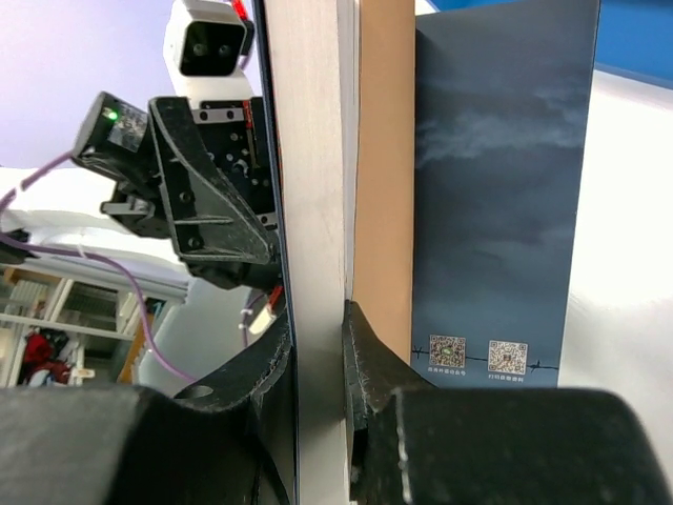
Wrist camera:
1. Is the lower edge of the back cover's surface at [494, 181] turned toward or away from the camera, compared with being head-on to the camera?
Away from the camera
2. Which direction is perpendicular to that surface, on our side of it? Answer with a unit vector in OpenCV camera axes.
(-0.44, 0.31, -0.84)
